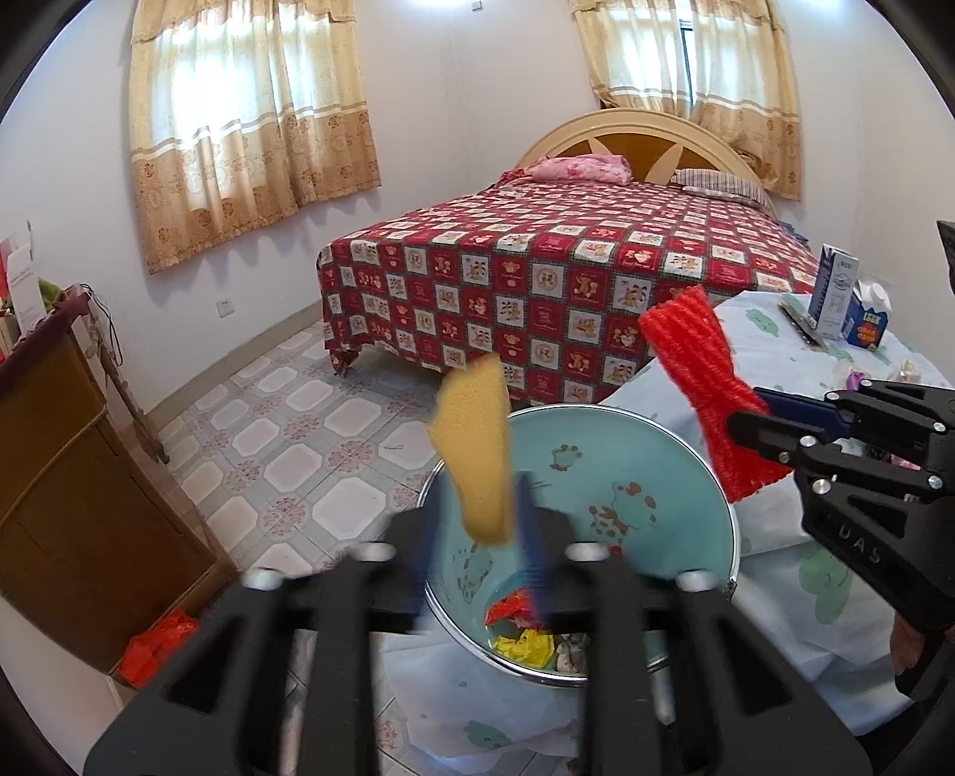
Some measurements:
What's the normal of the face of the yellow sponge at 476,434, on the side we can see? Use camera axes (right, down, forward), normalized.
[-0.18, -0.67, -0.72]
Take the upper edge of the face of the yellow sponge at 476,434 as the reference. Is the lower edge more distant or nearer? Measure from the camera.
nearer
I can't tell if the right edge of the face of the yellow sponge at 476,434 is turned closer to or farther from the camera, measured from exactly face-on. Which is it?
closer
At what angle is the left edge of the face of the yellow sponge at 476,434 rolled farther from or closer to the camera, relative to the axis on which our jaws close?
11 degrees farther
